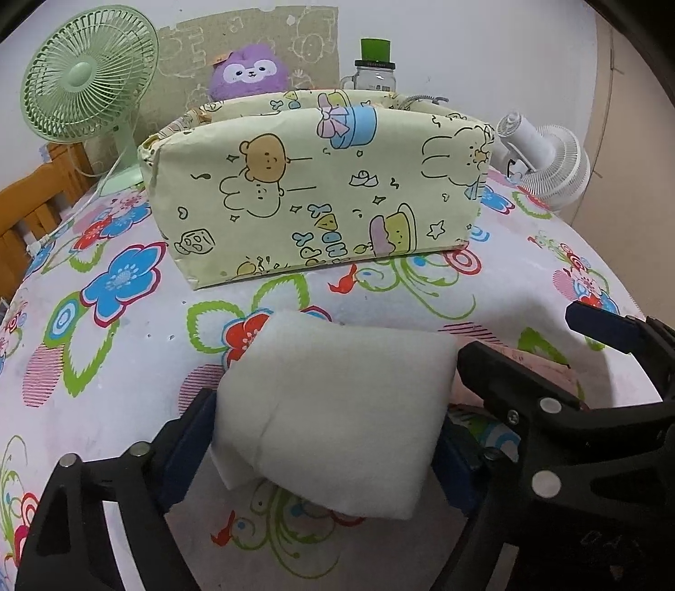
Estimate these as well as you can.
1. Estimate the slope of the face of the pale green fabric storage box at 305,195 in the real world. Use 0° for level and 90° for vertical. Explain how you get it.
Normal (right, down, forward): [0.25, 0.74, -0.62]
Up: [0.02, -0.68, -0.73]
Result: 87°
